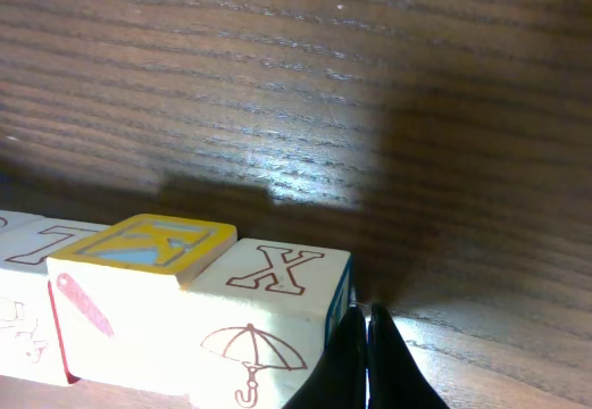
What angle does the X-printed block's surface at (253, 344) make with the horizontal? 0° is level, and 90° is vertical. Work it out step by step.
Normal (right, down, forward): [-0.31, 0.27, -0.91]
Up: [-0.30, 0.29, -0.91]
Result: 1°
